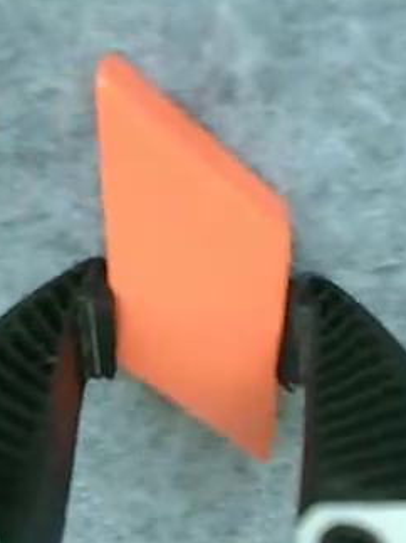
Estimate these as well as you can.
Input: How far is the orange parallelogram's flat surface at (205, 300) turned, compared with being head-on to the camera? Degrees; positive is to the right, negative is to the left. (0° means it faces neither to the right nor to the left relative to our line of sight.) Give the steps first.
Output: Normal (right, down, forward): [-0.08, 0.57, -0.82]
Result: -6
